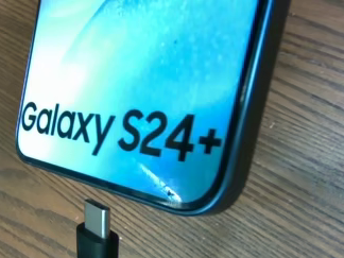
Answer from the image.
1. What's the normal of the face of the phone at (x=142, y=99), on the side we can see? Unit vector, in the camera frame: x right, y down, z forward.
[-0.56, -0.19, -0.81]
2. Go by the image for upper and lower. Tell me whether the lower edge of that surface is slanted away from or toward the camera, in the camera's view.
toward
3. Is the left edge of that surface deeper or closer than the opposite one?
deeper
